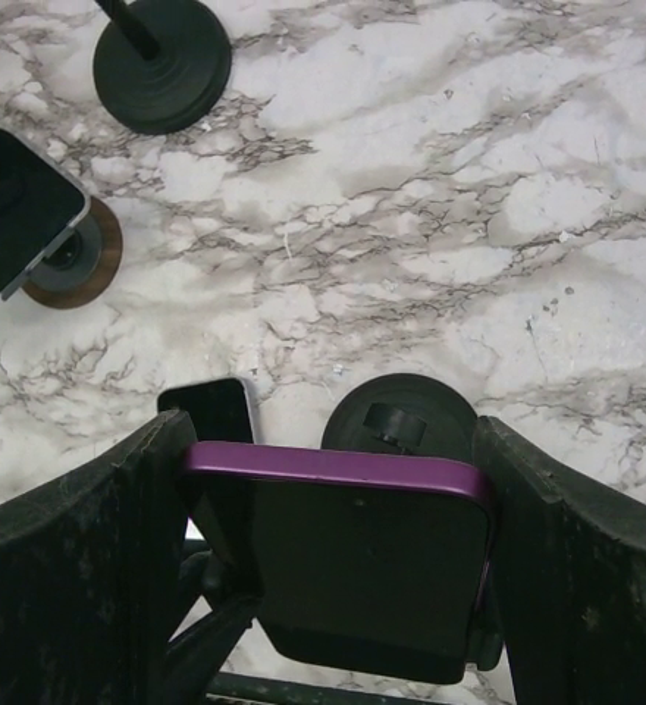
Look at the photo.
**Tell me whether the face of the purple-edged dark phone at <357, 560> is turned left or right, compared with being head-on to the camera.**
Left.

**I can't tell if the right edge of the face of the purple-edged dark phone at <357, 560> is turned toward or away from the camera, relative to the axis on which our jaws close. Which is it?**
Toward.

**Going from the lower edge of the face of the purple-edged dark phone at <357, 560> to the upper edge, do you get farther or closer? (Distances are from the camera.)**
Closer.

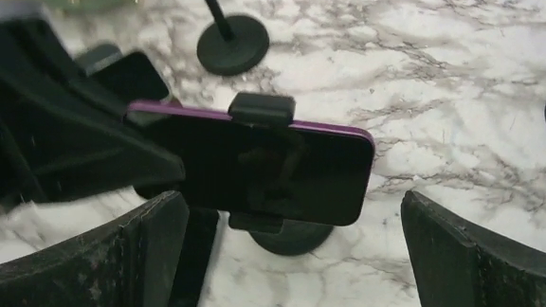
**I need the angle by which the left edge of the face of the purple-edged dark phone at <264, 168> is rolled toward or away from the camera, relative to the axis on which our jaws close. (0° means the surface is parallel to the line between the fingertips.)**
Away by 5 degrees.

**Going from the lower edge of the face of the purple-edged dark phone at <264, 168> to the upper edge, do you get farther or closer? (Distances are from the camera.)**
Closer.

